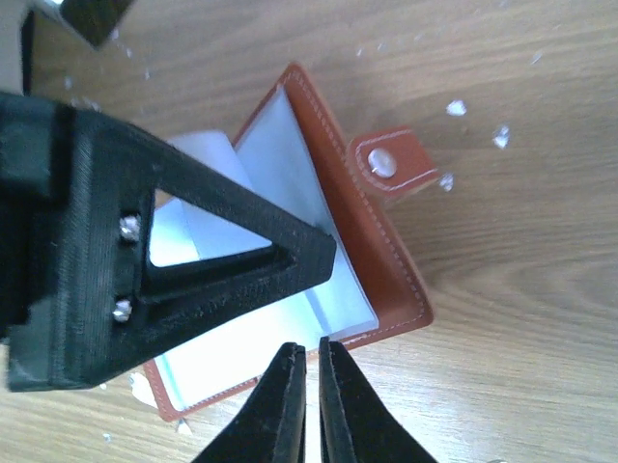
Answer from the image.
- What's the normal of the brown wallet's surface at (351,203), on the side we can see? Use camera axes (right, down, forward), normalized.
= [-0.68, 0.22, -0.70]
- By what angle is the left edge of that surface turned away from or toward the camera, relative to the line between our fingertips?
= 42° away
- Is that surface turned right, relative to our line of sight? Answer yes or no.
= no
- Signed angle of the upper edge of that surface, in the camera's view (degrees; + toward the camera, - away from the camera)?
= 12
